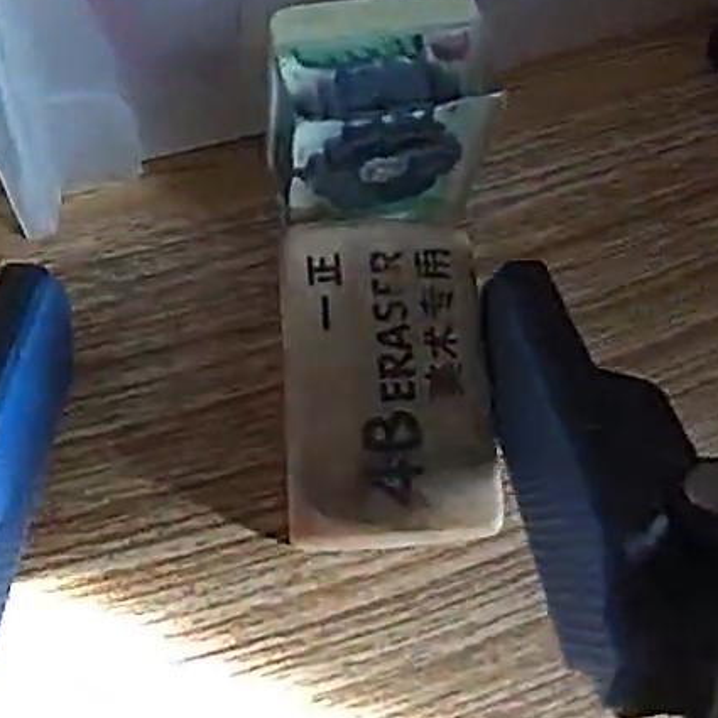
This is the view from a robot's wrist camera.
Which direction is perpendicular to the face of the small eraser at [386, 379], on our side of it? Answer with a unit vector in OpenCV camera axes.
x=0.03, y=-0.29, z=-0.96
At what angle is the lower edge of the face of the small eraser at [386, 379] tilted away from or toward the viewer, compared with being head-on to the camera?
toward by 16 deg
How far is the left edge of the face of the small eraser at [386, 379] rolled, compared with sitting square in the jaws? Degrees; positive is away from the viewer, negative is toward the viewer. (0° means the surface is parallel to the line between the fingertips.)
3
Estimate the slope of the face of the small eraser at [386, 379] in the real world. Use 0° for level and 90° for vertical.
4 deg
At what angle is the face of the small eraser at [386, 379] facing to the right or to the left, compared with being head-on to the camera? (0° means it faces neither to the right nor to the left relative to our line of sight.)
right by 3 deg
